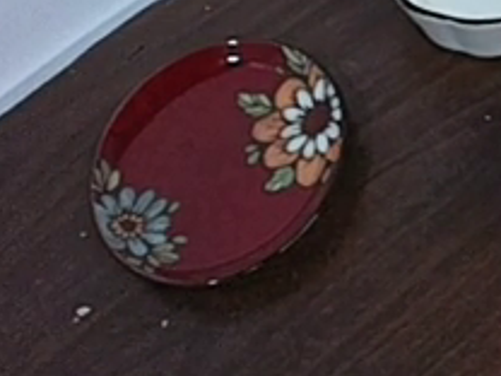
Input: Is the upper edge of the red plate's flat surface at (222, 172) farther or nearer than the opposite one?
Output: farther
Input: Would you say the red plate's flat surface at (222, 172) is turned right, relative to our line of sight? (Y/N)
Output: N
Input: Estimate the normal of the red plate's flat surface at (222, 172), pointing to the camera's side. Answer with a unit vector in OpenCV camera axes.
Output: x=-0.37, y=-0.50, z=-0.79
